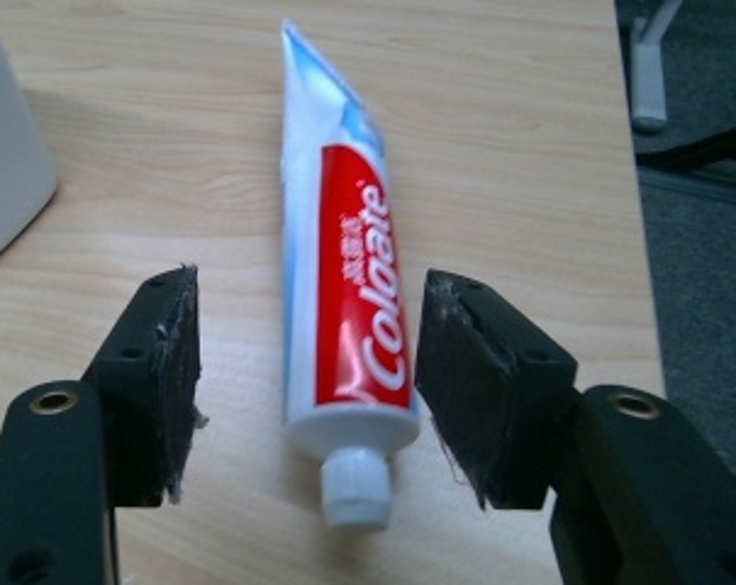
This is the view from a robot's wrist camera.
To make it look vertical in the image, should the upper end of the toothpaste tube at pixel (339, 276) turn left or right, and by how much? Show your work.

Ends: upper (310, 19); lower (367, 530)
Result: turn it 6° right

